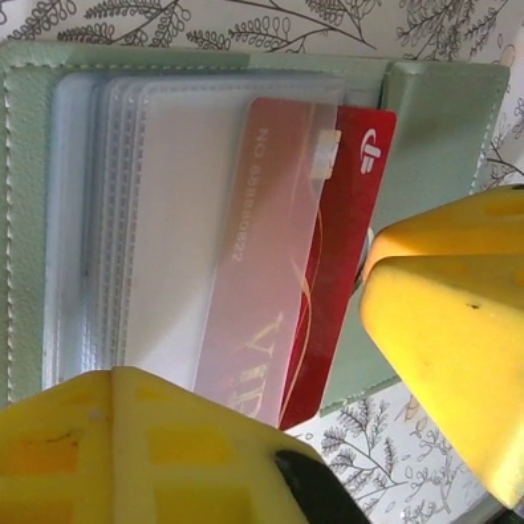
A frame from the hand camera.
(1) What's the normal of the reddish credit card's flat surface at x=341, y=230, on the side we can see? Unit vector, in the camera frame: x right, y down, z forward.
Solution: (0.70, 0.34, -0.63)
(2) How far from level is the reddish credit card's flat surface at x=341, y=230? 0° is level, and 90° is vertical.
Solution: 2 degrees
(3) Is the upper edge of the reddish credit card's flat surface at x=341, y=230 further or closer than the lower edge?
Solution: Closer
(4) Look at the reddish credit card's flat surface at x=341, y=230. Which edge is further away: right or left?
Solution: Right
